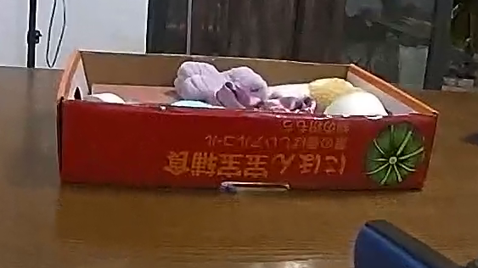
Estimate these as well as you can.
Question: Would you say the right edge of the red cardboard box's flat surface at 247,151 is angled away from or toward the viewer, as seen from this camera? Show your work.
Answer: Normal (right, down, forward): [0.18, 0.37, -0.91]
Result: away

